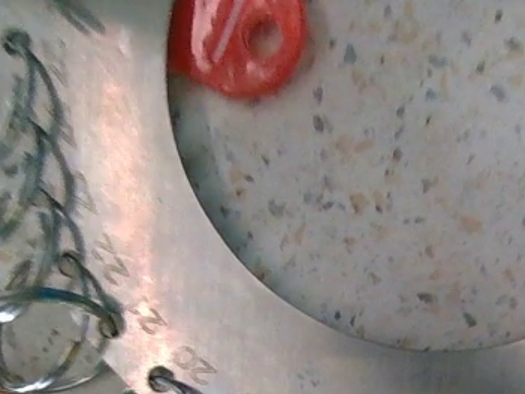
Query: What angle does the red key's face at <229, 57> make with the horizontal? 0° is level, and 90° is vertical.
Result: 5°.
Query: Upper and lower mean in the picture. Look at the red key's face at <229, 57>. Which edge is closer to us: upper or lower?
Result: The lower edge.
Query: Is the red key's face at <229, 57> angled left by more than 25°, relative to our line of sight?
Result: No.
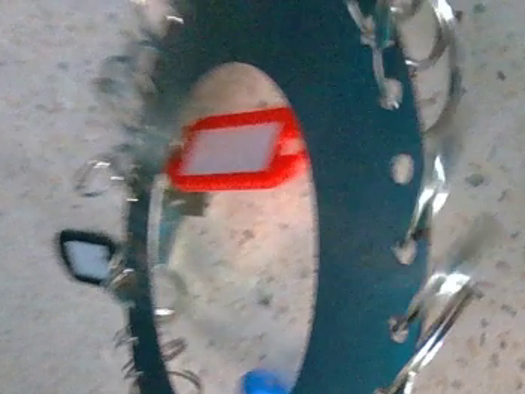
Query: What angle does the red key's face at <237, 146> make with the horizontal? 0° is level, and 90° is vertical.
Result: 42°.
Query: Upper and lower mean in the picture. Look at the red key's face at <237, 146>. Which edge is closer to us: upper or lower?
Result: The lower edge.
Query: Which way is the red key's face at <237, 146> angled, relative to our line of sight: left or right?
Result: Left.
